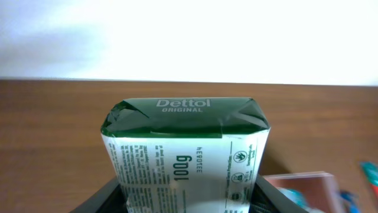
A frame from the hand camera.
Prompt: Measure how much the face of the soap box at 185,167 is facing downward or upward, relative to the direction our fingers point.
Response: Down by 1°.

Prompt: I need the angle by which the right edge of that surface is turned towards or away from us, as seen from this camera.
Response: Towards by 1°.

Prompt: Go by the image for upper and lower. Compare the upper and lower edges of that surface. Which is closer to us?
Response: Upper.

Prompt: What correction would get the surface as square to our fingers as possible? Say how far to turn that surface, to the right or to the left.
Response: 0°.

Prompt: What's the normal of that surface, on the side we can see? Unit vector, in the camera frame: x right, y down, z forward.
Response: [-0.01, 0.45, -0.89]

